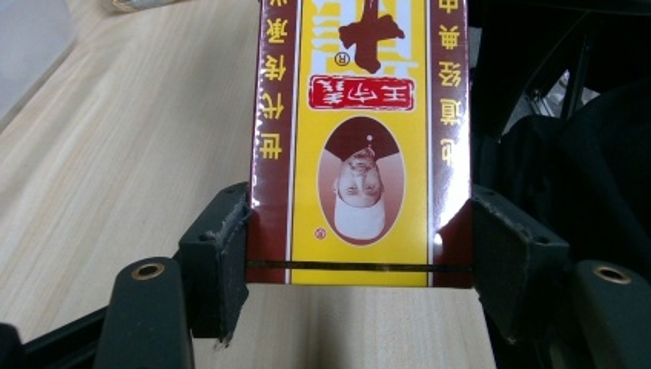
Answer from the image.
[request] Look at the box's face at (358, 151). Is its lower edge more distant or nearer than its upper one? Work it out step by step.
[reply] Normal (right, down, forward): x=-0.03, y=-0.18, z=-0.98
Result: Nearer.
